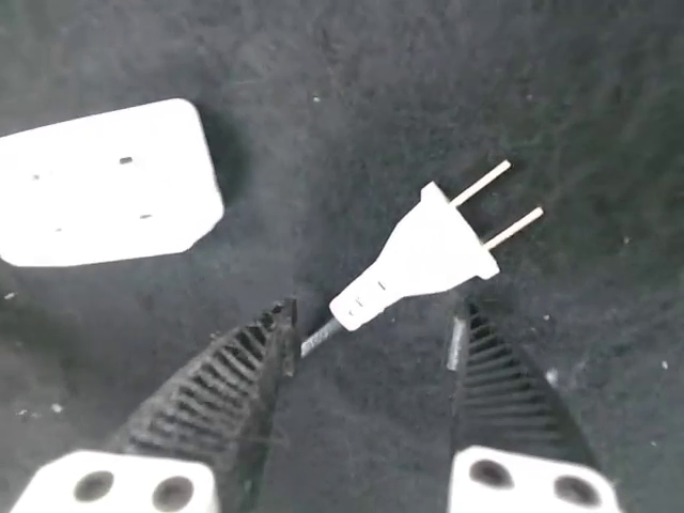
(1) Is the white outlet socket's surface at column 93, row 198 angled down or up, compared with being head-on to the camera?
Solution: down
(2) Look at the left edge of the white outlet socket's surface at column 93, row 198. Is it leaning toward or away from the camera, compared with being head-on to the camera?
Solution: away from the camera
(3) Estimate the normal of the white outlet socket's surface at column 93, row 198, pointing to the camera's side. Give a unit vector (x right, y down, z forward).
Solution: [-0.12, 0.44, -0.89]
